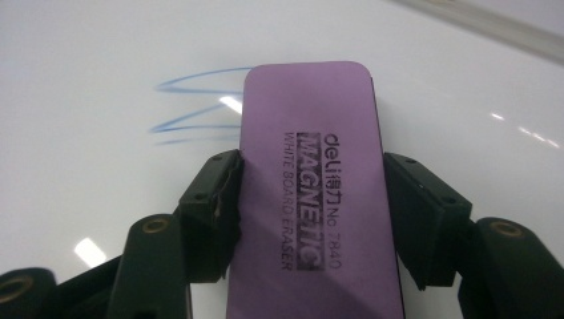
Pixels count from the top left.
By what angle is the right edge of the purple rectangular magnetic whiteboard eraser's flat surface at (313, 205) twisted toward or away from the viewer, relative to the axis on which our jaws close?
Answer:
5° toward
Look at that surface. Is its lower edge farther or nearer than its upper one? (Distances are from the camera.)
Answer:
nearer
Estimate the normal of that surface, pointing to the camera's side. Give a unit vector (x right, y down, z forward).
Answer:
(-0.09, -0.39, -0.92)
